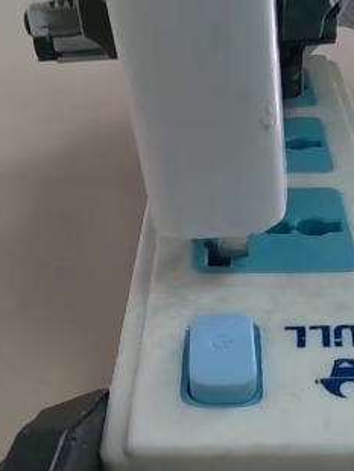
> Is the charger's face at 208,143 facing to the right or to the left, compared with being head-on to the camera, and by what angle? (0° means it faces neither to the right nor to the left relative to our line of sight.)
2° right
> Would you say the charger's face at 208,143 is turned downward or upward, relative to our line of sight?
down
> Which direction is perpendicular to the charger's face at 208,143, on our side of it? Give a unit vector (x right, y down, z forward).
[0.00, 0.62, -0.78]
